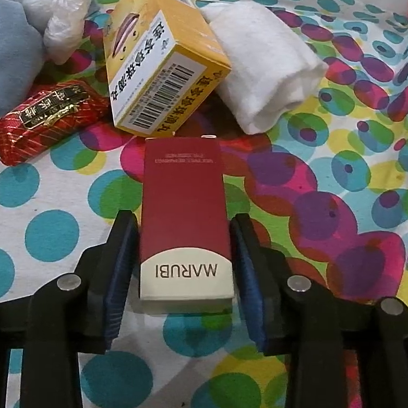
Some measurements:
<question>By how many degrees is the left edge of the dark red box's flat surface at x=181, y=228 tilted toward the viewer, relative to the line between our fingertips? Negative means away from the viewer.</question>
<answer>0</answer>
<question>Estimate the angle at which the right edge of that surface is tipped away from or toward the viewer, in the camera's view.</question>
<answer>0 degrees</answer>
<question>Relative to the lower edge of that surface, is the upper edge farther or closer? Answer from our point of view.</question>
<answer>farther</answer>
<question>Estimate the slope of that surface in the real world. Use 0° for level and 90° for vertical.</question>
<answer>2 degrees</answer>
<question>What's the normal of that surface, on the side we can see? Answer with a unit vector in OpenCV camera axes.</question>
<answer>(0.05, -0.46, -0.89)</answer>
